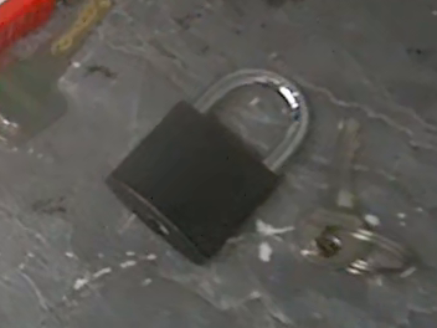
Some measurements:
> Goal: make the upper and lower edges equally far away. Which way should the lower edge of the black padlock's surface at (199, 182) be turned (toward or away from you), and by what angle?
turn it 15° away from me
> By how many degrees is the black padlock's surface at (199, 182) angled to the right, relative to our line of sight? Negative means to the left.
15
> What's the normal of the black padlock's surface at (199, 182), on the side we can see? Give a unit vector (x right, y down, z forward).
[0.26, -0.27, -0.93]
